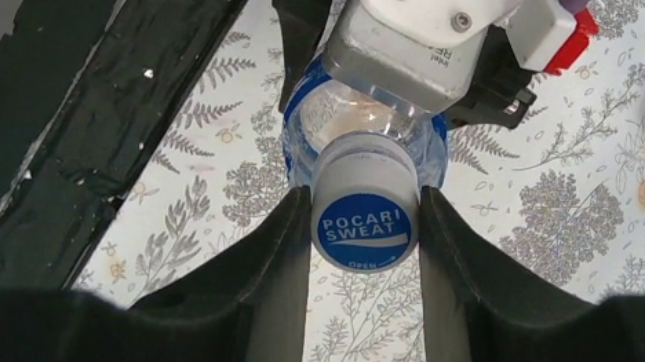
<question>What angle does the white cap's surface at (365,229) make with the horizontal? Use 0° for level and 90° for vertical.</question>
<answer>18°.</answer>
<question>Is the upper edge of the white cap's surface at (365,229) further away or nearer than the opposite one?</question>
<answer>Nearer.</answer>
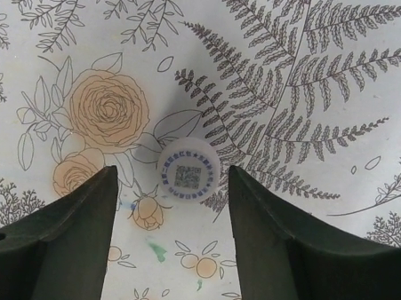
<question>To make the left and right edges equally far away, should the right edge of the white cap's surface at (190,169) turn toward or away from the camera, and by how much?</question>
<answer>Turn it away from the camera by 2°.</answer>
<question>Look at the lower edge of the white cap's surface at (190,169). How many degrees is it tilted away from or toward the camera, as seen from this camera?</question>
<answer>Away from the camera by 22°.</answer>
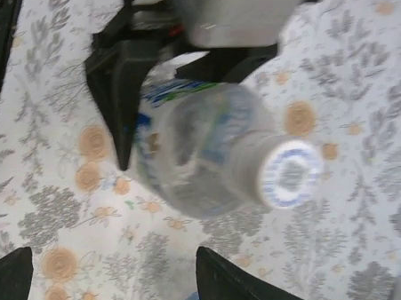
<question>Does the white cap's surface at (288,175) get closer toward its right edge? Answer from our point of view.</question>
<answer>No.</answer>
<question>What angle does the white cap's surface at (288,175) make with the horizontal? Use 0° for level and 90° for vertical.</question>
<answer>13°.</answer>
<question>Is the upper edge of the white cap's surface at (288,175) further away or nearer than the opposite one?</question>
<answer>Nearer.</answer>
